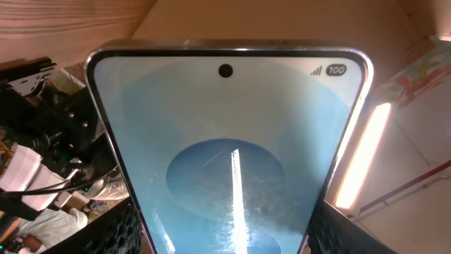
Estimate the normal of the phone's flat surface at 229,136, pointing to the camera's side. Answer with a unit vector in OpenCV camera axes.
(-0.03, 0.53, -0.85)
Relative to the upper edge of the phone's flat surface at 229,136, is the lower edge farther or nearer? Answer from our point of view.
Farther.
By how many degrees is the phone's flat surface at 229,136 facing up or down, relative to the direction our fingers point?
6° down.
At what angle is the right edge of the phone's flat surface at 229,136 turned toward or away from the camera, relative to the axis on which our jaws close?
2° toward the camera.
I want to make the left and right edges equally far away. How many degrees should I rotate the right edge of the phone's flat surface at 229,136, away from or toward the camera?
Turn it 1° away from the camera.
